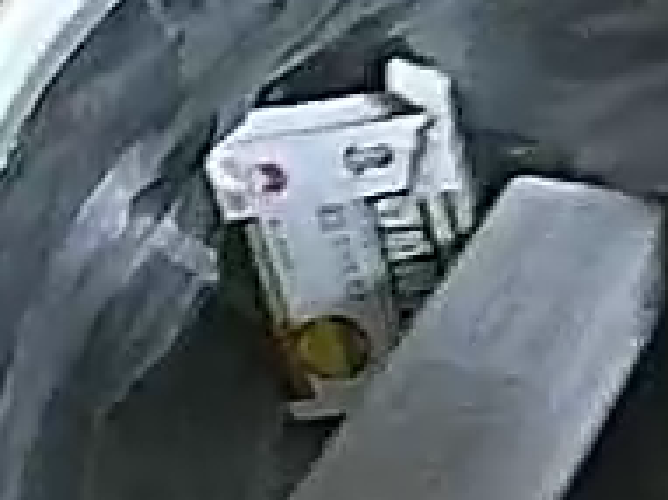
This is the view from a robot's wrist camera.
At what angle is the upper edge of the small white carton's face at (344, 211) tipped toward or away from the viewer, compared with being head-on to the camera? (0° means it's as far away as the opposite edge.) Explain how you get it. Normal (right, down, forward): [-0.05, 0.07, -1.00]
Result: toward by 3 degrees
